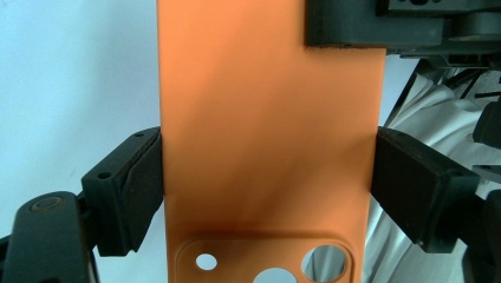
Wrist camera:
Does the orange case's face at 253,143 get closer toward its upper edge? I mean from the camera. yes
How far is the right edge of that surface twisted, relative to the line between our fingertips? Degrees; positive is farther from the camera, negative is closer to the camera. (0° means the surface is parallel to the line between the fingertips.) 1
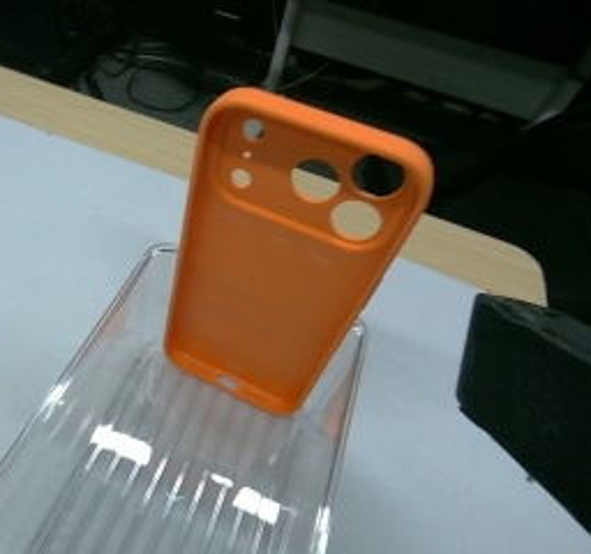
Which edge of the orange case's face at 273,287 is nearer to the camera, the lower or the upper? the upper edge
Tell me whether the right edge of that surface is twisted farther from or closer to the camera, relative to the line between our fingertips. closer to the camera
